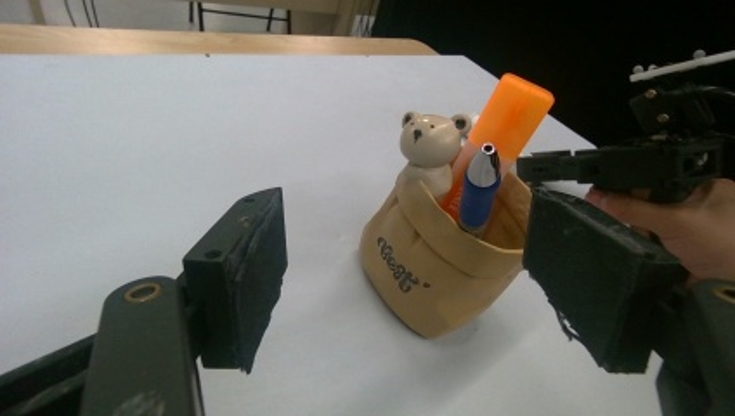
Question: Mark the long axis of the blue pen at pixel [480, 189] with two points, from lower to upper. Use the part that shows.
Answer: [468, 233] and [491, 143]

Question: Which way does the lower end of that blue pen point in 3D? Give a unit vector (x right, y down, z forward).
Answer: x=0.15, y=0.42, z=0.89

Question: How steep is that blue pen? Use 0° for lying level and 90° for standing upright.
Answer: 57°.

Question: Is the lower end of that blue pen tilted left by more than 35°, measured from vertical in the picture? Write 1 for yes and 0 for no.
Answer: 0

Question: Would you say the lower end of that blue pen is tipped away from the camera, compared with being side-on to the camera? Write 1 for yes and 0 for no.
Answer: 1

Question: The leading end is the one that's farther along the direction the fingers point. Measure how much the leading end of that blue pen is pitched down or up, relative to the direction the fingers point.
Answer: Down by 43°.

